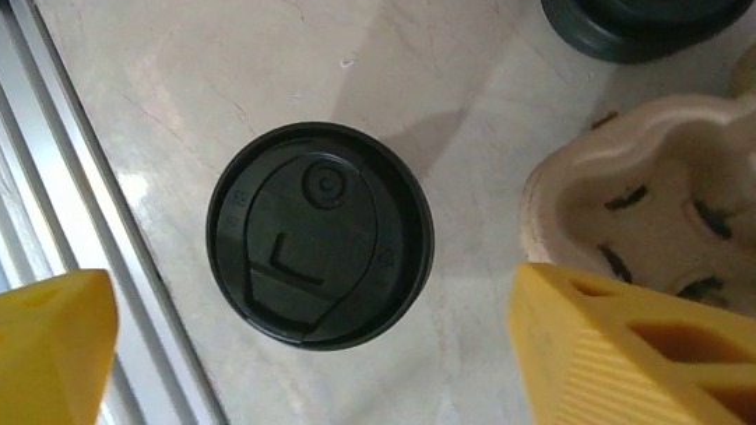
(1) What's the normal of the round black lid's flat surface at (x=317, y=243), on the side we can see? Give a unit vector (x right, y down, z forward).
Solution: x=-0.07, y=0.07, z=-0.99
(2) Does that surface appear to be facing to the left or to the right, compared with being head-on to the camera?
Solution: to the left
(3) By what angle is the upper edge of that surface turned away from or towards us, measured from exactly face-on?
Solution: towards us by 7 deg
